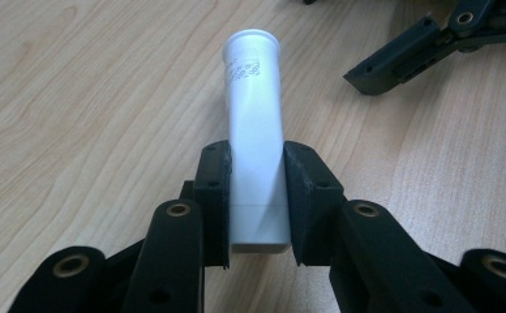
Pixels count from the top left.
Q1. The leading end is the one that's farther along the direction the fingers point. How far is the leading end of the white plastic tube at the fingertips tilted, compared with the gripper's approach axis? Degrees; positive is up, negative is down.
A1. 54

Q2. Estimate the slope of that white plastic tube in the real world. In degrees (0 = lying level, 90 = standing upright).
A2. 9°

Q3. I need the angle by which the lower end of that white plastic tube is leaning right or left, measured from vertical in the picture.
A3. Right by 3°

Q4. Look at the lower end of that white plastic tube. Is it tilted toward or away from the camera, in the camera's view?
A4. Toward

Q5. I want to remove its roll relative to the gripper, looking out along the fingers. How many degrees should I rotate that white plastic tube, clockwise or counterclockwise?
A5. Turn it clockwise by 1°

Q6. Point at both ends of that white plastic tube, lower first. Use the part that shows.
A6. (261,252) and (251,29)

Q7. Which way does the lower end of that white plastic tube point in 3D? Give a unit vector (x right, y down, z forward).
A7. (0.04, 0.95, -0.32)

